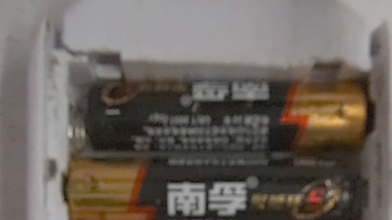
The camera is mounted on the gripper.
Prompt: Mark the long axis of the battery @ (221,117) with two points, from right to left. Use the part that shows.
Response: (372,117) and (76,117)

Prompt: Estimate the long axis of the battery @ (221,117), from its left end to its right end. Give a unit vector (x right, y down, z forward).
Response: (1.00, 0.00, -0.01)

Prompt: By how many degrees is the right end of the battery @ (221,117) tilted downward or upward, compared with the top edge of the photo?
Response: 0°

